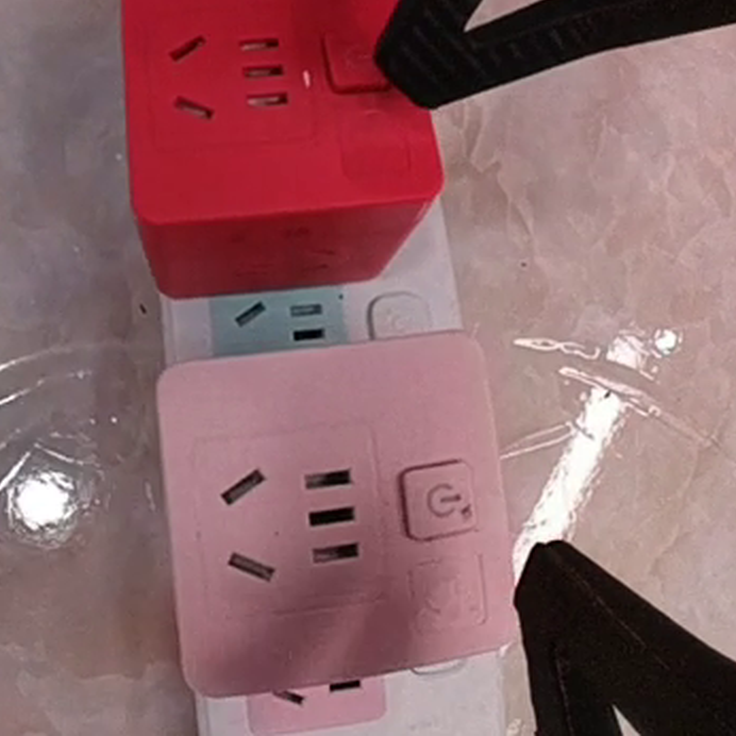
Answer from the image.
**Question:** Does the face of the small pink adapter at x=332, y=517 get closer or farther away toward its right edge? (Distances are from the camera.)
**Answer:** Farther away.

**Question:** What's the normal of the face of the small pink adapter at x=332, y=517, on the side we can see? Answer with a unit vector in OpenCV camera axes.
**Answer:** x=0.21, y=-0.15, z=-0.97

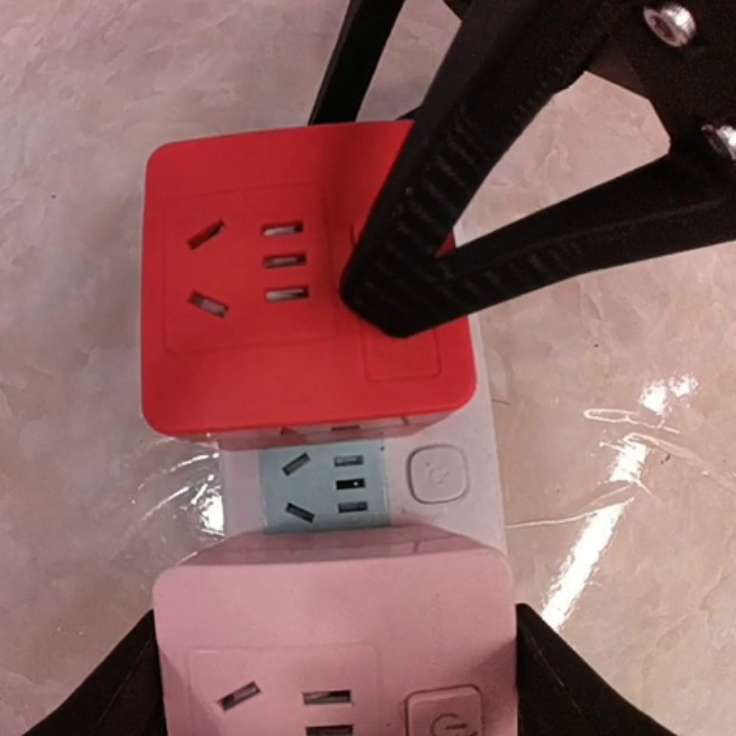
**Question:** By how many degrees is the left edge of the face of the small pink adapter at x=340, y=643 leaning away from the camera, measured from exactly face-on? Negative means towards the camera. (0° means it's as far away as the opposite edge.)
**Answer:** 0

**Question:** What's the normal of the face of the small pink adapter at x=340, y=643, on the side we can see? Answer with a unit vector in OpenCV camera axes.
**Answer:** x=0.05, y=-0.21, z=-0.98

